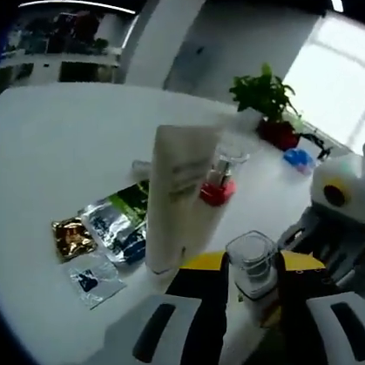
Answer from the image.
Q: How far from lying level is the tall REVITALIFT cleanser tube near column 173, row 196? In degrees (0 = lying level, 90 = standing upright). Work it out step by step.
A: Ends: lower column 163, row 275; upper column 191, row 119
Axis, upper to lower (right, down, forward): x=-0.19, y=0.82, z=0.54
Up: x=0.25, y=-0.78, z=-0.57
Result: 86°.
